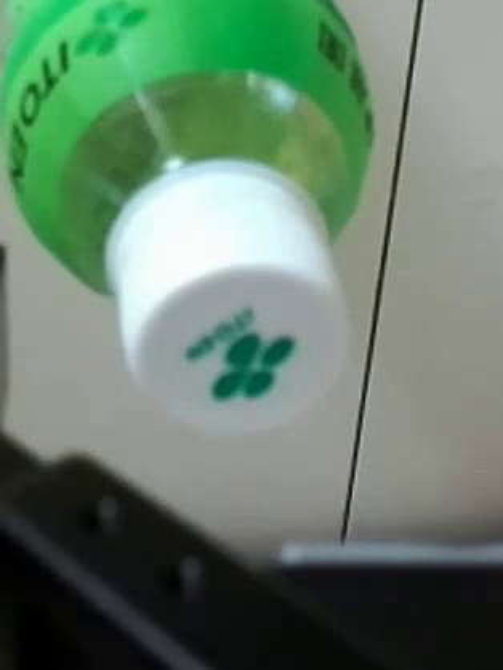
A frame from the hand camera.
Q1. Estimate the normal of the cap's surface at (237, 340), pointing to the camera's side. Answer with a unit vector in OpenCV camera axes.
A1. [0.16, 0.64, -0.75]

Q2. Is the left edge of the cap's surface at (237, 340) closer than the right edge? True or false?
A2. True

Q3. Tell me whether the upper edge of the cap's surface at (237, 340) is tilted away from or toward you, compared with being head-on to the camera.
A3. Toward me

